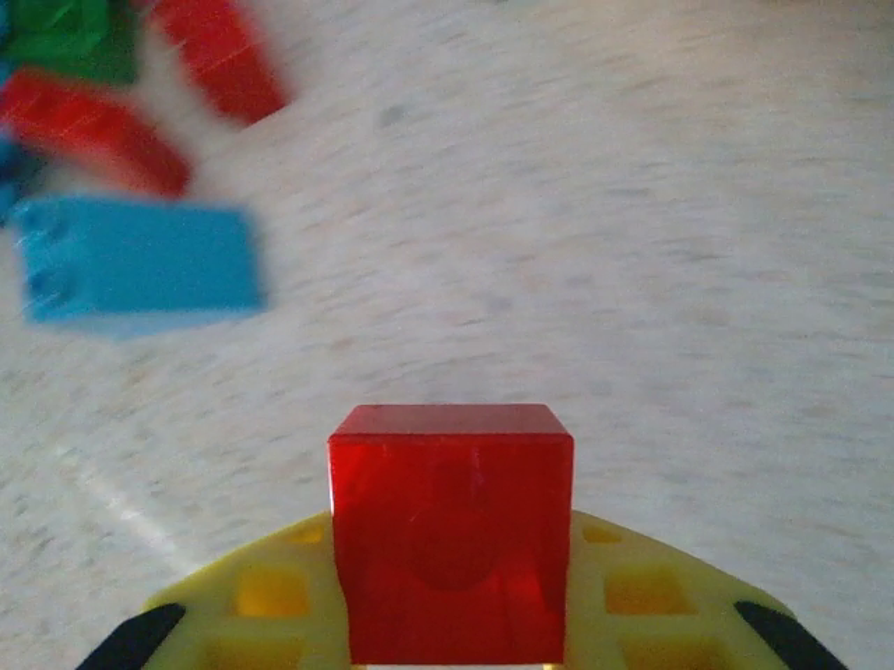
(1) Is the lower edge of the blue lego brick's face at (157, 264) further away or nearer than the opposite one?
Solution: Nearer
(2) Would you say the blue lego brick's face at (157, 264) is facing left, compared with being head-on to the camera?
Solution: No
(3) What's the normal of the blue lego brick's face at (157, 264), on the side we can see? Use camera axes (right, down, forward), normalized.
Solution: [0.68, -0.27, -0.68]
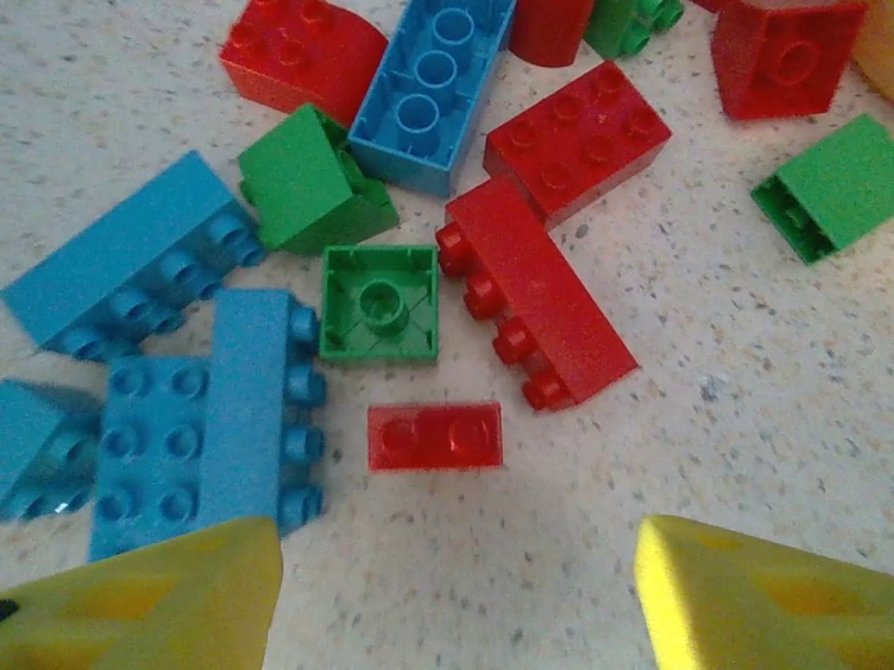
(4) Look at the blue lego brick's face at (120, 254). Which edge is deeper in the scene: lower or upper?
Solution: Upper
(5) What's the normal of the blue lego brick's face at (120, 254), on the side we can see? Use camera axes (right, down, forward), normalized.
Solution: [0.00, -0.20, -0.98]
